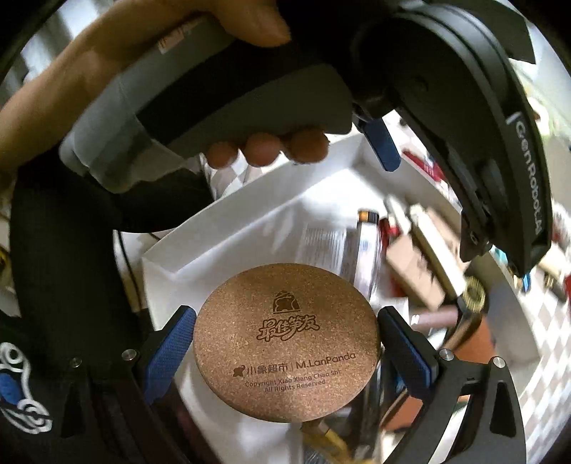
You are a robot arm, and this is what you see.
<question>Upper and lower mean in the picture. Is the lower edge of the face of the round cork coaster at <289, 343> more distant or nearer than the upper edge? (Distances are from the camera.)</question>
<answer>nearer</answer>
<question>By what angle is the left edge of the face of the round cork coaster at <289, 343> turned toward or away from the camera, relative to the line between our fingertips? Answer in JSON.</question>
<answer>{"direction": "away", "degrees": 1}</answer>
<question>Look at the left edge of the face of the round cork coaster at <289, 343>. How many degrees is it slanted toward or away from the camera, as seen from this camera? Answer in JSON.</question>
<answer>{"direction": "none", "degrees": 0}</answer>
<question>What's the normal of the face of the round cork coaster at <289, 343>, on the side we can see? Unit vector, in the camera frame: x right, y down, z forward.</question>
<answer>[-0.02, -0.70, -0.72]</answer>
